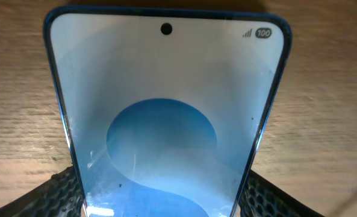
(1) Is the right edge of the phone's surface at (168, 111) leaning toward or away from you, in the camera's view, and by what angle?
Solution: 0°
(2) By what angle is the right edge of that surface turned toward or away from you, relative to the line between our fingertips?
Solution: 1° toward
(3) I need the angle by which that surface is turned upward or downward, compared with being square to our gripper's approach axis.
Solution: 2° down
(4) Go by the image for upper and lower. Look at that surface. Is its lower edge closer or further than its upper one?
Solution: further
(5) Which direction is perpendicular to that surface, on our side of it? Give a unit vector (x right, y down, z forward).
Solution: [0.04, 0.46, -0.89]
